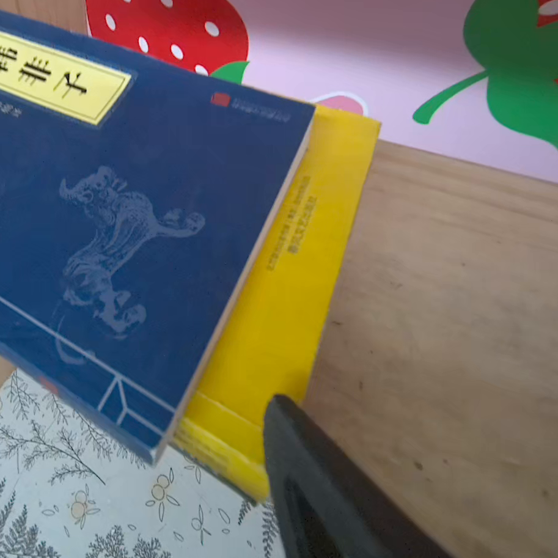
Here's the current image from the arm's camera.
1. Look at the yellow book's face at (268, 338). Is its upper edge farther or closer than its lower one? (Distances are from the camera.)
Farther
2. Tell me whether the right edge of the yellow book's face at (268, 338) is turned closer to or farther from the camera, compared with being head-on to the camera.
Farther from the camera
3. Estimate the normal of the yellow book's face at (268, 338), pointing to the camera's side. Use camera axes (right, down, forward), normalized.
[0.20, -0.59, -0.79]
